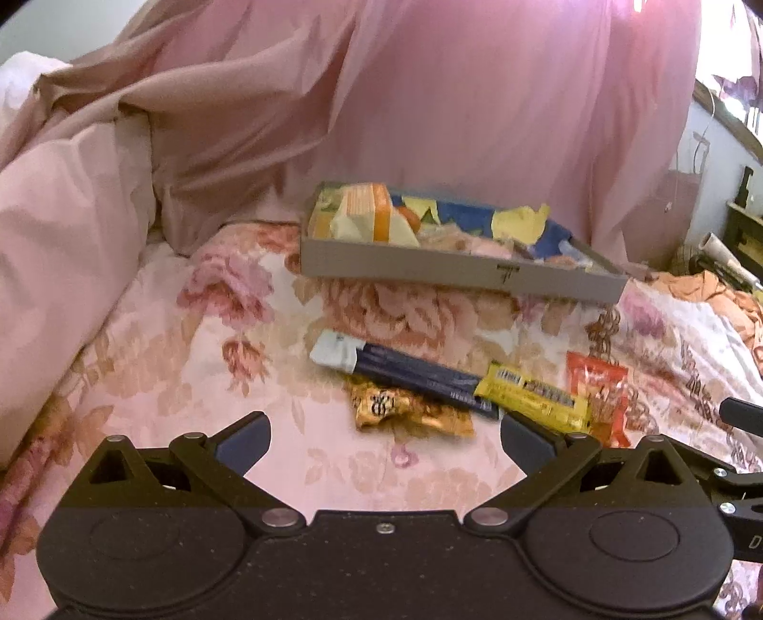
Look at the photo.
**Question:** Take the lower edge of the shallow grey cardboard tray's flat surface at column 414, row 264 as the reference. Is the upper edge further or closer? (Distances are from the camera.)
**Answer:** closer

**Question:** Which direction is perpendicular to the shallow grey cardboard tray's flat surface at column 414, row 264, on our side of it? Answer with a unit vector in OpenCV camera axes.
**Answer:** x=0.06, y=0.58, z=-0.81

